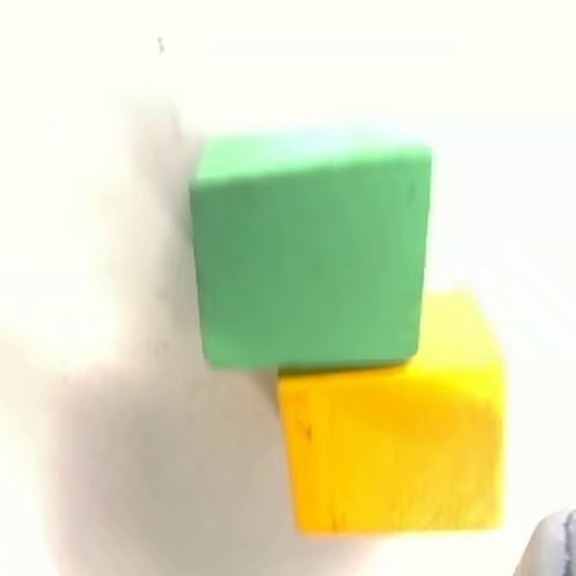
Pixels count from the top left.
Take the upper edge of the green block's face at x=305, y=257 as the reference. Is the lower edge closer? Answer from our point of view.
No
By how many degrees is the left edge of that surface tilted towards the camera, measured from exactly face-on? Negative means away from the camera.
1
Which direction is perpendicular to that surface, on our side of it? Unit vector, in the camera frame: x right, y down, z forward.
[0.00, 0.37, -0.93]
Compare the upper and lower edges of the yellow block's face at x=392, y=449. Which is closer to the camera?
The upper edge
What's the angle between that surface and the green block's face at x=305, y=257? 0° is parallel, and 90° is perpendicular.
1°
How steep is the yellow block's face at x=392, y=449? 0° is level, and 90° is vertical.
2°
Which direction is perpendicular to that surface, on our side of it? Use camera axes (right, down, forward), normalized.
[0.01, 0.34, -0.94]
